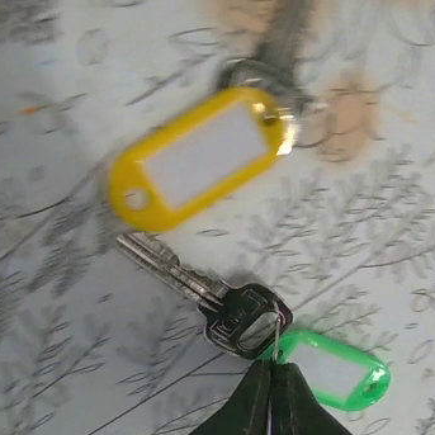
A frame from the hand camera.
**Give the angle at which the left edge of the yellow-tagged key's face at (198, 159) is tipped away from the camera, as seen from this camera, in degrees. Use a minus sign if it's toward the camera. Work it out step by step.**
Normal (right, down, forward): x=0.14, y=0.16, z=-0.98
Result: -6

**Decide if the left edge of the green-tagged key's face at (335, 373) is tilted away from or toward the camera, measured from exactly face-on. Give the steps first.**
Normal (right, down, forward): x=0.13, y=0.24, z=-0.96
Result: Toward the camera.

